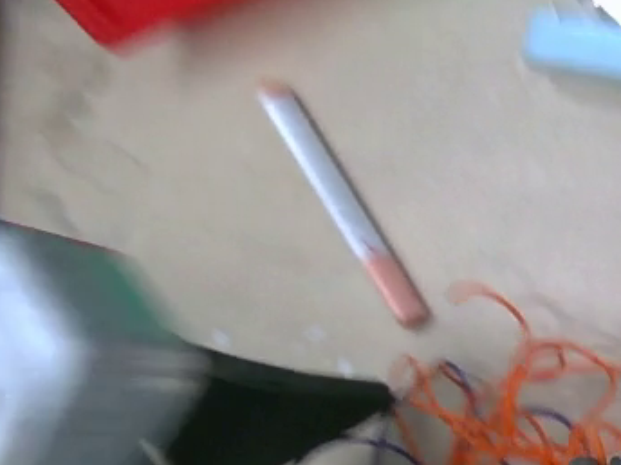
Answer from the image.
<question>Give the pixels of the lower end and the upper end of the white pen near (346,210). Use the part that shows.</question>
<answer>(419,325) and (265,81)</answer>
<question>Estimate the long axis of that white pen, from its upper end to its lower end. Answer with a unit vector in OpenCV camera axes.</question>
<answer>[0.43, 0.75, -0.50]</answer>
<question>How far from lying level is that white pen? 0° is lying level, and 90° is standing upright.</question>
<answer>1°.</answer>
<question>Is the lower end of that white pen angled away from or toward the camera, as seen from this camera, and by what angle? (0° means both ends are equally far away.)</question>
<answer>Toward by 31°.</answer>
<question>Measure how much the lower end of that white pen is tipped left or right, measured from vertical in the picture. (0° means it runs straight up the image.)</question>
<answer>Right by 32°.</answer>
